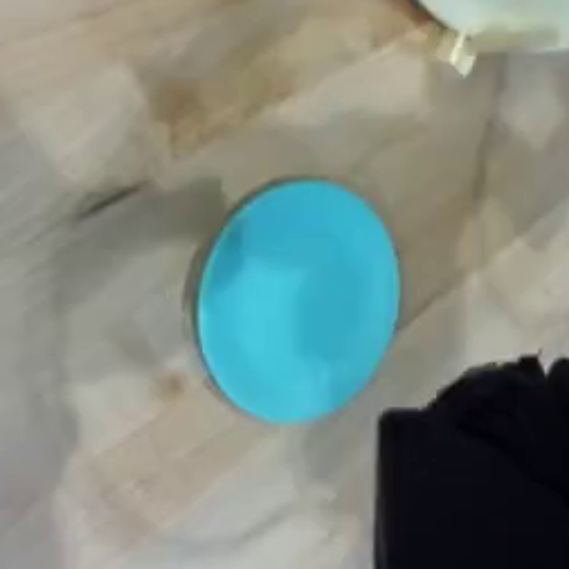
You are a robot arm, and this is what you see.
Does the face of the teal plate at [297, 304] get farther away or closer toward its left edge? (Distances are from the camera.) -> closer
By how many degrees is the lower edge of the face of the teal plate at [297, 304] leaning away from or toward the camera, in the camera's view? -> away by 12 degrees
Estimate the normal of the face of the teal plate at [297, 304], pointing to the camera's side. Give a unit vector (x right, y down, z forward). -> (0.55, 0.15, -0.82)
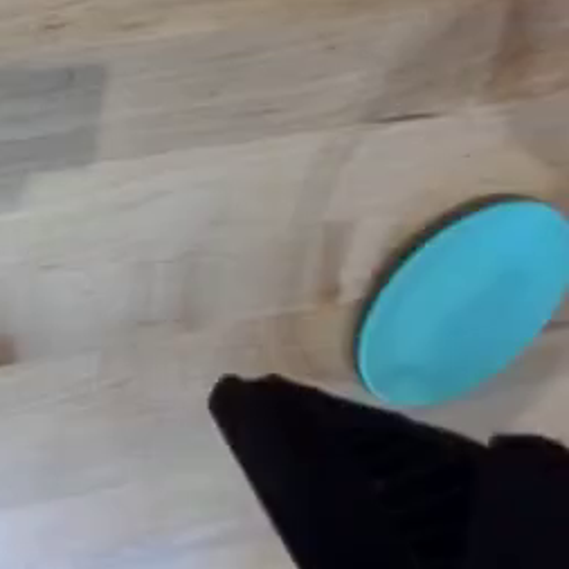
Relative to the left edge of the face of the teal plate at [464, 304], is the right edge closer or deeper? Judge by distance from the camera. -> deeper
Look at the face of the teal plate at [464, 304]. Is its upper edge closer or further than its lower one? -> closer
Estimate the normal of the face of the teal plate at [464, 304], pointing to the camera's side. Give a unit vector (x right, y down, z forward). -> (0.58, 0.46, -0.67)
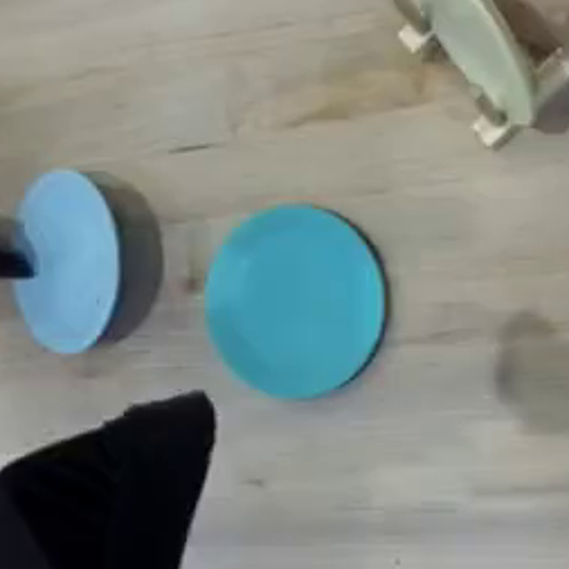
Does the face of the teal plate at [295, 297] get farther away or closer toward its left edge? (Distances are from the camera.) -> farther away
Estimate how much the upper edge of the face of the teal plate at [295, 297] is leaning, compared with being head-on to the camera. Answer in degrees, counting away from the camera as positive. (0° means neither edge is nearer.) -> 1
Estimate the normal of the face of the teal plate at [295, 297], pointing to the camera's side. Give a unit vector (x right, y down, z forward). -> (-0.42, -0.03, -0.91)
